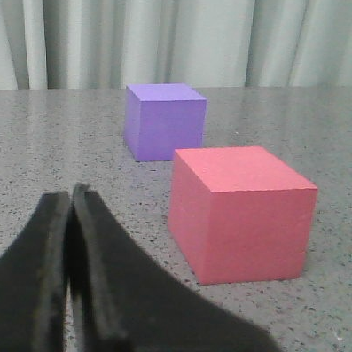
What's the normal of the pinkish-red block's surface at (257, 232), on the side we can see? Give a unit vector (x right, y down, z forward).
x=0.30, y=0.43, z=-0.85

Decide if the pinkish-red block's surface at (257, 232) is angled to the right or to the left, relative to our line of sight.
right

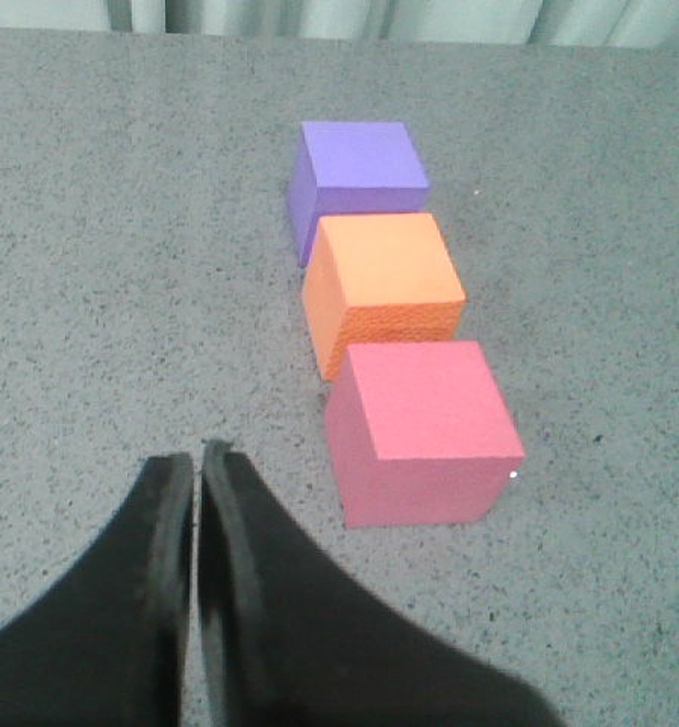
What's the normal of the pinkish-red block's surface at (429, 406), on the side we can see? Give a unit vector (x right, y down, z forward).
x=0.18, y=-0.62, z=-0.76

